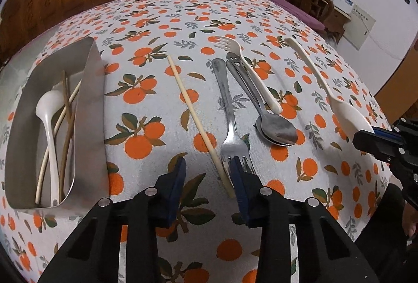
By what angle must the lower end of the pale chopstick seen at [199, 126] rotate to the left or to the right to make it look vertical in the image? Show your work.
Ends: lower [234, 197]; upper [167, 55]
Result: Turn it 25 degrees to the left.
